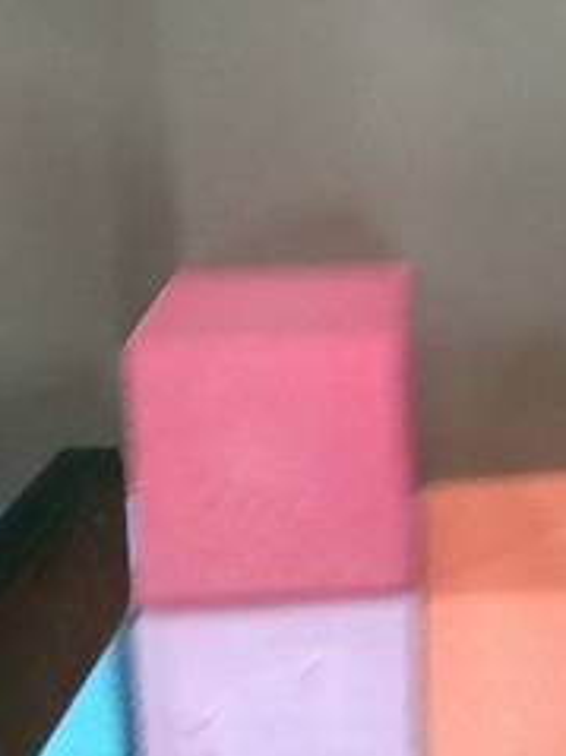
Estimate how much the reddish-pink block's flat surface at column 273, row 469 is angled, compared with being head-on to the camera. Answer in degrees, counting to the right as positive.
-5
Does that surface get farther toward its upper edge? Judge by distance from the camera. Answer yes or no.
No
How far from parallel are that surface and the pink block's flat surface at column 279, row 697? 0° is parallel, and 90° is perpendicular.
5 deg
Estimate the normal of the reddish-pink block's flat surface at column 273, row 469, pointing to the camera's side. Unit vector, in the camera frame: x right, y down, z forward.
(-0.07, 0.25, -0.96)
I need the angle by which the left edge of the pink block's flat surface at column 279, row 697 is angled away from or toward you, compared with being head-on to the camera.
Away from me by 4 deg
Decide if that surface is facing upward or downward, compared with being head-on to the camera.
Downward
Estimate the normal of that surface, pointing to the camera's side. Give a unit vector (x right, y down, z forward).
(-0.08, 0.33, -0.94)
